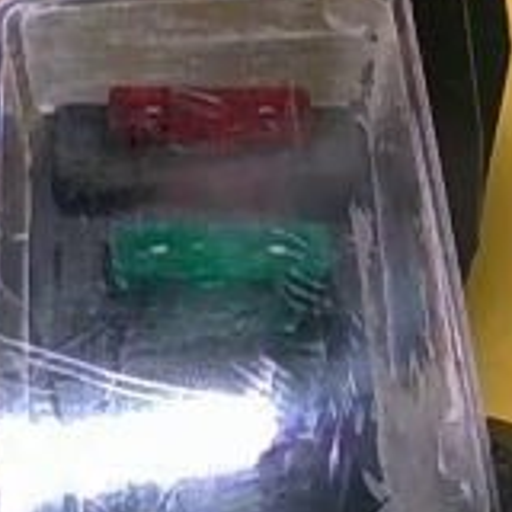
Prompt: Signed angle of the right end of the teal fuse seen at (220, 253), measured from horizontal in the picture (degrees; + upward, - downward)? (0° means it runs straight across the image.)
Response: 0

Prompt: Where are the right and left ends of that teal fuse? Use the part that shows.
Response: (331, 254) and (110, 253)

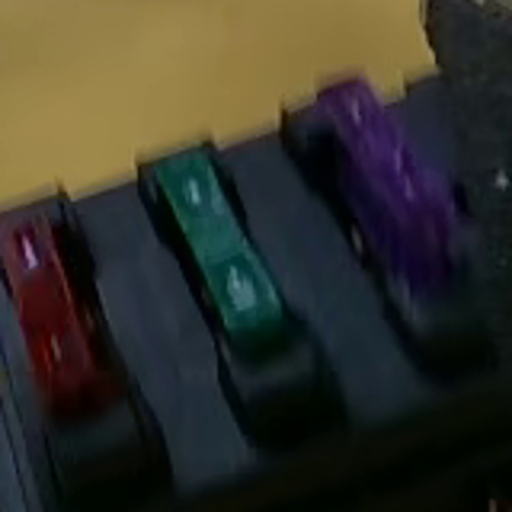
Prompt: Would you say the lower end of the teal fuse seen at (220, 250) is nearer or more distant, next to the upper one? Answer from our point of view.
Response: Nearer.

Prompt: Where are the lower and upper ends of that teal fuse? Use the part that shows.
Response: (270, 348) and (172, 155)

